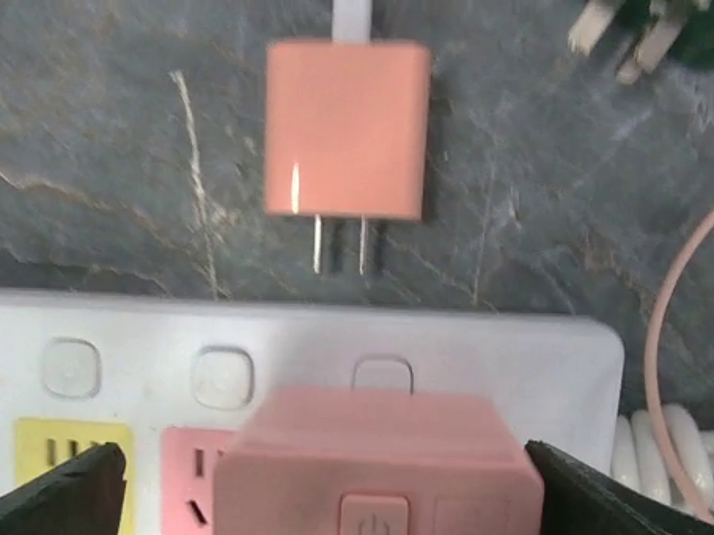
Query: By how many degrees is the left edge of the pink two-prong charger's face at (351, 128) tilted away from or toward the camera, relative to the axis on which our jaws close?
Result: 4° away from the camera
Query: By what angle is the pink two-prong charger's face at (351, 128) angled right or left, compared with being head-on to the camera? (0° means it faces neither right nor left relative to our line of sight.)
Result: 3° left
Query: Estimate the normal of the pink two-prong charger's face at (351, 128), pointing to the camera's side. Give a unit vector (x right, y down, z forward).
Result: (-0.03, 0.02, -1.00)
